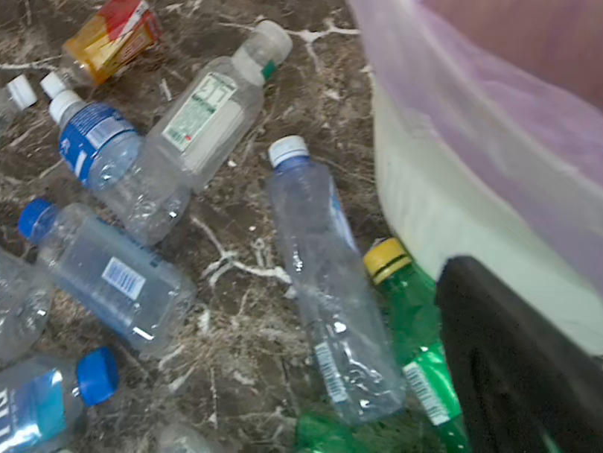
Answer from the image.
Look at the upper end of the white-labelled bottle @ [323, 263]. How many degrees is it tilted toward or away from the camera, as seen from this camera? away by 10 degrees
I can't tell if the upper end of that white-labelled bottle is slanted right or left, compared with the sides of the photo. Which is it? left
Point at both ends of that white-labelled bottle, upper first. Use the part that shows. [283, 137] and [373, 420]
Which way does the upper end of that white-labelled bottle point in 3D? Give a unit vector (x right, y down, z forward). (-0.29, -0.93, 0.23)
